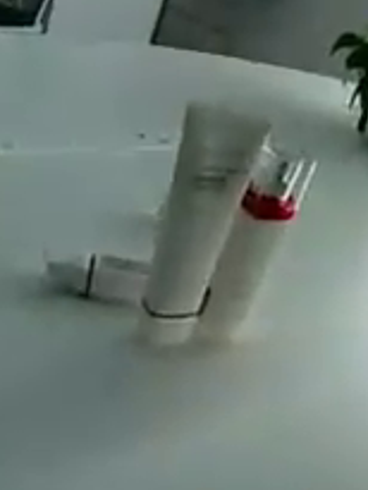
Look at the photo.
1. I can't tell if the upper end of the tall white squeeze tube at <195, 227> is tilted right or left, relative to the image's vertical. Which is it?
right
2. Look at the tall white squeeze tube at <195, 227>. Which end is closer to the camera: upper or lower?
upper
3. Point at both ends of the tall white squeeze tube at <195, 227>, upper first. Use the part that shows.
<230, 109> and <161, 345>
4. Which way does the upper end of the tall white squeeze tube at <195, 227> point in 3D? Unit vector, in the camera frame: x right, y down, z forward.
[0.23, -0.82, -0.51]
